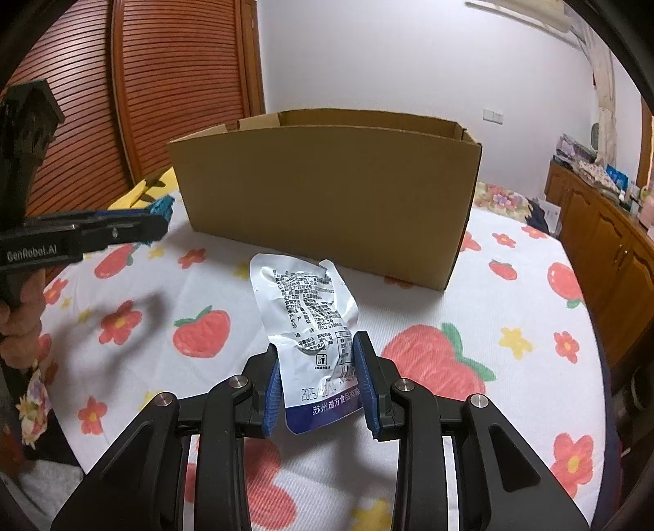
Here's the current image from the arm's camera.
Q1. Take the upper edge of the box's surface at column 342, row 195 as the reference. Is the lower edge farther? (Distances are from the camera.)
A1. yes

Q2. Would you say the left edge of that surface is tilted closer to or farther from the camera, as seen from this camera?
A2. farther

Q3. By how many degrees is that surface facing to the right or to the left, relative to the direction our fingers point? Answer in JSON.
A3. {"direction": "left", "degrees": 28}

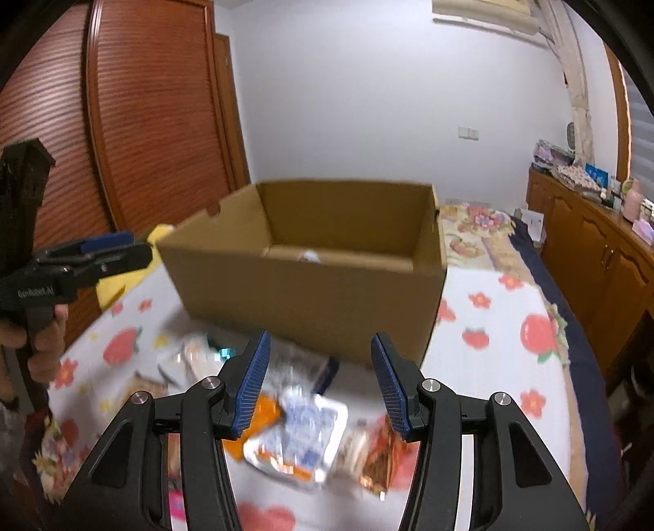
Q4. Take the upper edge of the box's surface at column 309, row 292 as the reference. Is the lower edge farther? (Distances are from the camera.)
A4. yes

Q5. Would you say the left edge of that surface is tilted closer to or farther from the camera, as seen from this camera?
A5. farther

